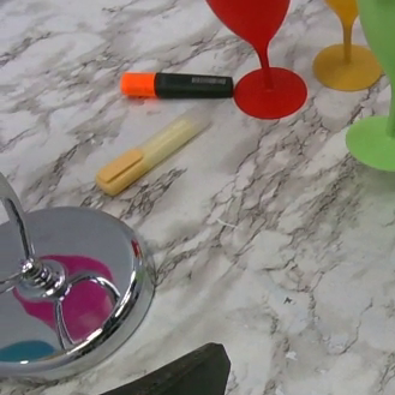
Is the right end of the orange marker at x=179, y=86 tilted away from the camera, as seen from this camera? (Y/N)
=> N
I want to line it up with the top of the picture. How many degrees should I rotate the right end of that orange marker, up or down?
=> turn it 1° up
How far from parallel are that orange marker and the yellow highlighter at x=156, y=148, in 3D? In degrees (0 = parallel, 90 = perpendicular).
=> 50°
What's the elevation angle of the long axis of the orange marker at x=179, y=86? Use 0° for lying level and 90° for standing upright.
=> 2°
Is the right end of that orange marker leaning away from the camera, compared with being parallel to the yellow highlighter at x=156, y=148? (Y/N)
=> N
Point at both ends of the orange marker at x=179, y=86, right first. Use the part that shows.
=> x=233, y=87 and x=120, y=85
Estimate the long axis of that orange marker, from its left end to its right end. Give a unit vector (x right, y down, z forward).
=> [0.97, -0.04, -0.25]
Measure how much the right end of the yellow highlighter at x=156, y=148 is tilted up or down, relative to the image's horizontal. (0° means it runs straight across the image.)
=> 34° up
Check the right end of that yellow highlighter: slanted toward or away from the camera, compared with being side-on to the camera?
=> away from the camera
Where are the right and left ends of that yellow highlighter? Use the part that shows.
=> x=211, y=111 and x=99, y=187
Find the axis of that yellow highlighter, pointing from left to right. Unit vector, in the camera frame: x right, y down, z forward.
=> [0.73, -0.60, 0.33]
